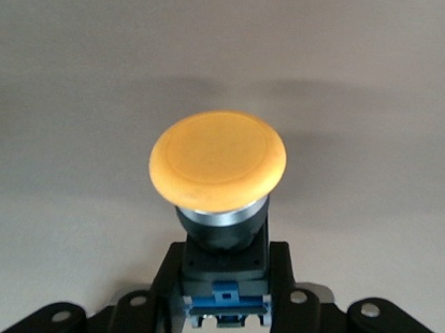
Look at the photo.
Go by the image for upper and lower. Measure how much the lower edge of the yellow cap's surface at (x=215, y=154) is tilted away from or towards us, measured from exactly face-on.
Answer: Towards us by 44°.
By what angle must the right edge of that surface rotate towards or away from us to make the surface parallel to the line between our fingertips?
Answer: Turn it towards us by 2°.
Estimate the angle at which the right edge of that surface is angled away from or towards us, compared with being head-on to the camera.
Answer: Towards us by 4°.
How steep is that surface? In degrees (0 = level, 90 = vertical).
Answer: 83°.
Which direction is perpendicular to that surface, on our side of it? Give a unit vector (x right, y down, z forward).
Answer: [-0.04, -0.67, -0.74]
